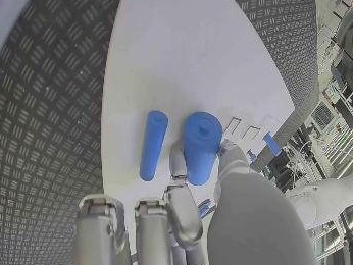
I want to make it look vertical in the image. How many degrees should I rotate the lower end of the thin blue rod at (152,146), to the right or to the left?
turn it right by 13 degrees
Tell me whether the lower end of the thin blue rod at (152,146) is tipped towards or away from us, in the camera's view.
away
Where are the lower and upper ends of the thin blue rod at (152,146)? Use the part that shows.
(145,181) and (160,111)
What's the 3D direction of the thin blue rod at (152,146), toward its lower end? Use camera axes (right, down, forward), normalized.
x=-0.34, y=0.80, z=0.49
